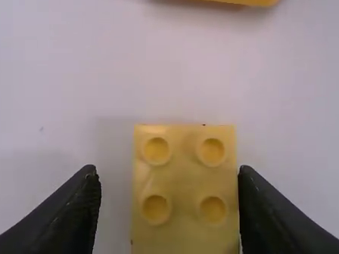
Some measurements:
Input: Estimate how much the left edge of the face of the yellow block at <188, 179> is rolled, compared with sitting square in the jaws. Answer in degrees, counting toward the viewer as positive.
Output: -2
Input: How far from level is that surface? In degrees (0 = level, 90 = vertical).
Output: 2°
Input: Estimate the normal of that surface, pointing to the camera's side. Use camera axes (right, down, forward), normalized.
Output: [-0.02, -0.07, -1.00]
